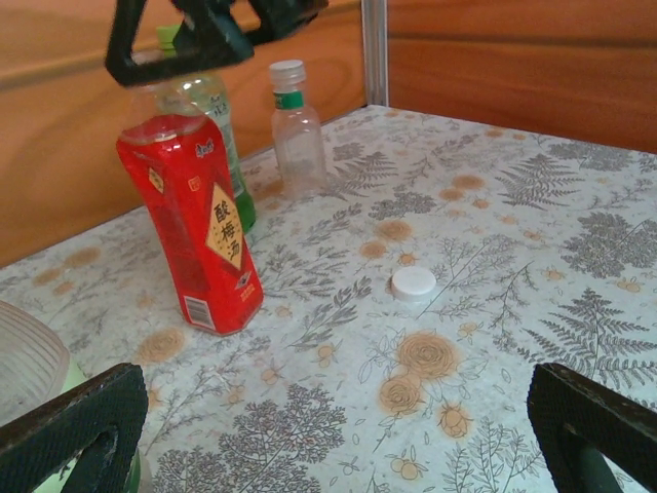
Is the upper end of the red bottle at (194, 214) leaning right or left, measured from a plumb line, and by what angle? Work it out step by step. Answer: Ends: upper (153, 85); lower (232, 332)
Axis, lower to upper (right, down, forward): (-0.10, -0.83, -0.55)
Up: (-0.10, -0.81, -0.58)
Result: 1 degree right
